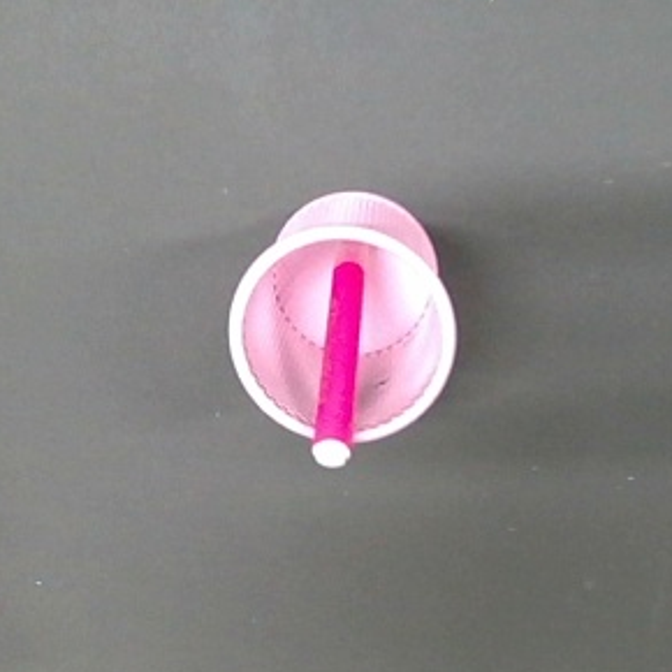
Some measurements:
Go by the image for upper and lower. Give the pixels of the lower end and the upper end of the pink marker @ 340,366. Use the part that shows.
329,467 and 350,262
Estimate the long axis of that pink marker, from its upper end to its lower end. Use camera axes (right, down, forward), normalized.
x=-0.09, y=0.79, z=-0.60
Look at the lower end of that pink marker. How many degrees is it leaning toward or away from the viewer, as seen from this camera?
36 degrees toward.
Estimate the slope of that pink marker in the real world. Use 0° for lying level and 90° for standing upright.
55 degrees.
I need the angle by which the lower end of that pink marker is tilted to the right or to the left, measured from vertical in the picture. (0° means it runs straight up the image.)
6 degrees left.
